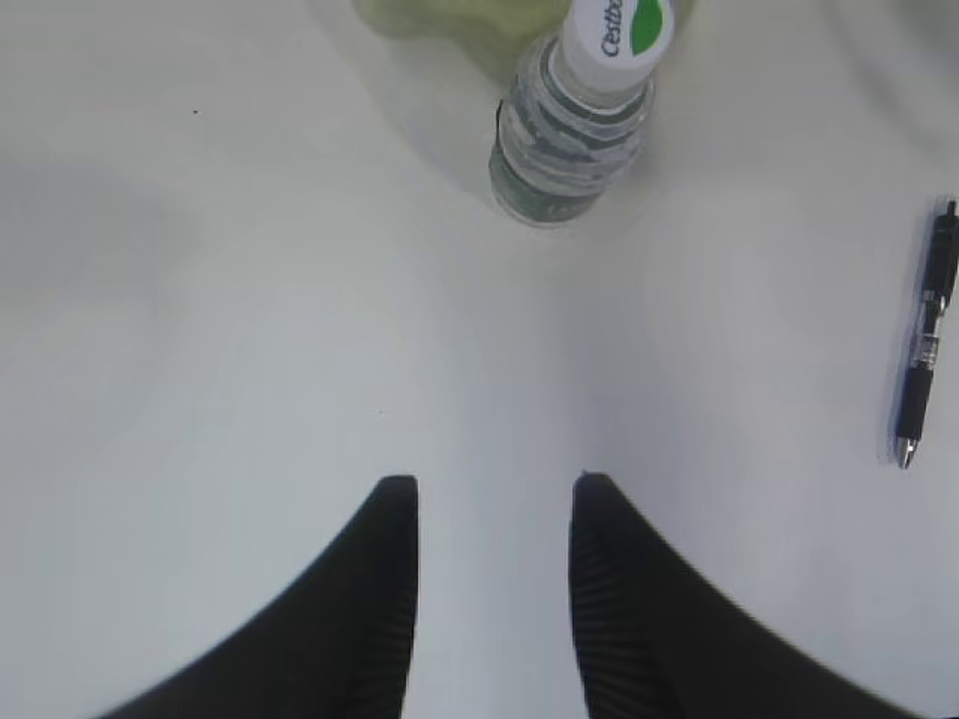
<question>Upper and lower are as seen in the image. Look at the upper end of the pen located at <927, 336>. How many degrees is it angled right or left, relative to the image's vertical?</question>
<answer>11 degrees right</answer>
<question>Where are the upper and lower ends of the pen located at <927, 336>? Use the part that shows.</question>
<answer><952, 201> and <902, 467></answer>
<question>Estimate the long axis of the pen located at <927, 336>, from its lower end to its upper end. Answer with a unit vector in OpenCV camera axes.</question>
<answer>(0.21, -0.98, 0.00)</answer>
